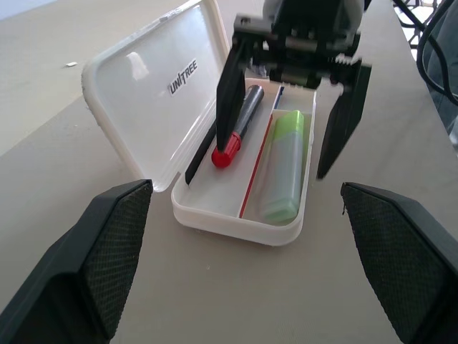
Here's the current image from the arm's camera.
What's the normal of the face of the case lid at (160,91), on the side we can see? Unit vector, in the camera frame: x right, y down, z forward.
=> x=0.94, y=-0.01, z=-0.35
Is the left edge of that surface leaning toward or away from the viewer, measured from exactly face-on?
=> toward
